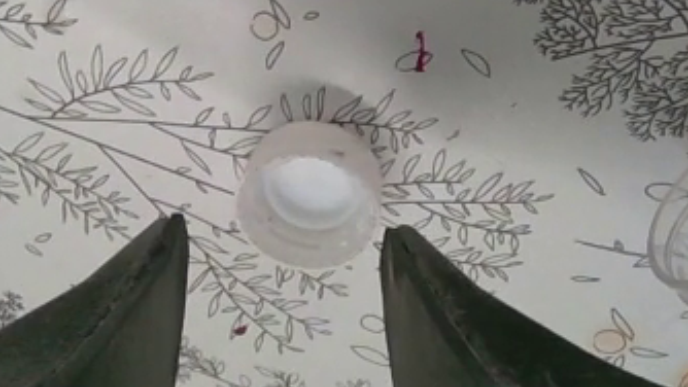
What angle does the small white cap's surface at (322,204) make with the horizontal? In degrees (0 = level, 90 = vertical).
8°.
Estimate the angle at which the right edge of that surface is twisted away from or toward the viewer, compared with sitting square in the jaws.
Toward by 7°.
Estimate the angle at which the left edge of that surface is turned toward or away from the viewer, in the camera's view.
Away by 6°.
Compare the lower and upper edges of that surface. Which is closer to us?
Upper.
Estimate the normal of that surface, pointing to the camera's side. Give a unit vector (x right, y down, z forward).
[-0.07, 0.47, -0.88]
